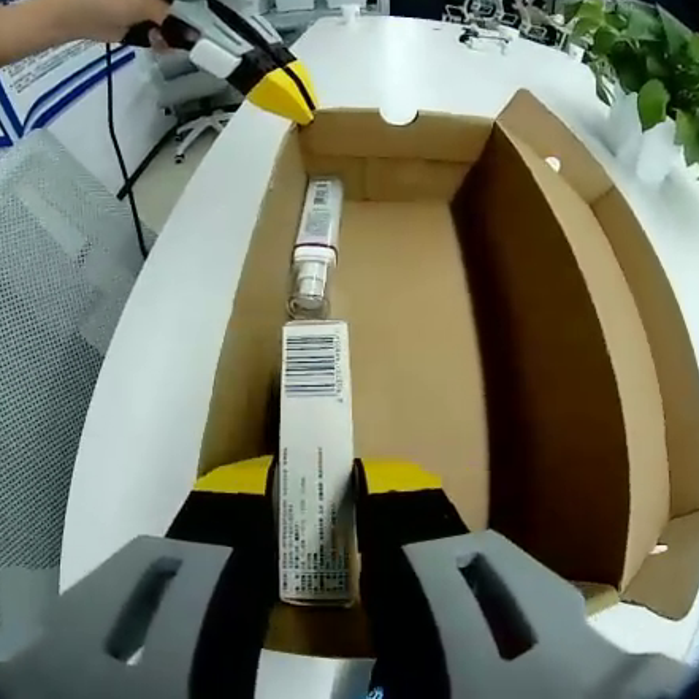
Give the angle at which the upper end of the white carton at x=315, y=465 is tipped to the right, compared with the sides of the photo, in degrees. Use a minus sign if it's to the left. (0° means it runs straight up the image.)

1

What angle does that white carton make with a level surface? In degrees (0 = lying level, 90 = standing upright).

3°

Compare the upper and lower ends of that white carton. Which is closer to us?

lower

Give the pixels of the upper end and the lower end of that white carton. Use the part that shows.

x=319, y=322 and x=312, y=605

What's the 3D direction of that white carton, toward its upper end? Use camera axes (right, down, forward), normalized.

x=-0.03, y=-0.88, z=0.47

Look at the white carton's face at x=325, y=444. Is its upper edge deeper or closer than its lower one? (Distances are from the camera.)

deeper

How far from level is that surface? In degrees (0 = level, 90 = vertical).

3°

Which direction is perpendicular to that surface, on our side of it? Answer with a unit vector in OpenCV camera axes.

x=0.03, y=-0.47, z=-0.88

